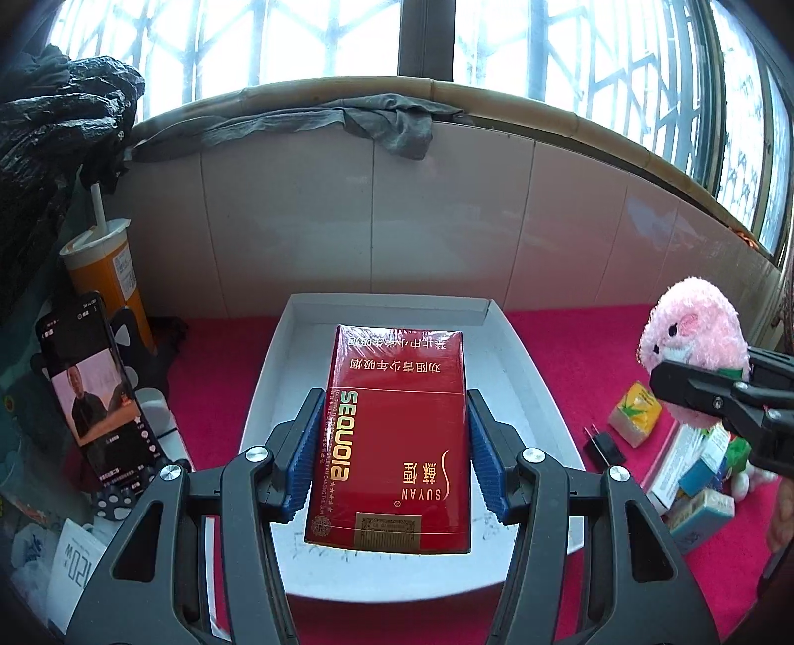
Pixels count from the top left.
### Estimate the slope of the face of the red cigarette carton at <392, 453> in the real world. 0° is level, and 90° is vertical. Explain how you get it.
Normal (right, down, forward): x=0.03, y=-0.61, z=-0.80
Up: x=0.08, y=-0.81, z=-0.59
Result: 17°

